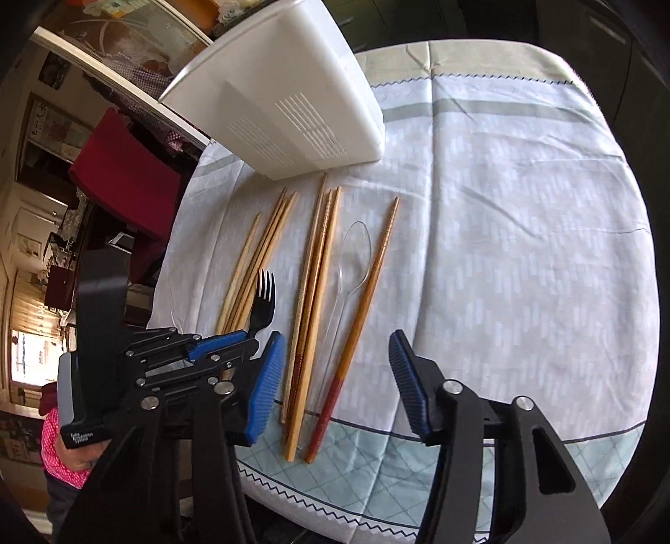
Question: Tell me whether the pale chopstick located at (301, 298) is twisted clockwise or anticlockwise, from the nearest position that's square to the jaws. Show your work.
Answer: Ends: upper (325, 173); lower (282, 423)
Axis, lower to upper (right, down, forward): (0.15, -0.96, 0.22)
Fingers: (-0.01, -0.24, 0.97)
Result: clockwise

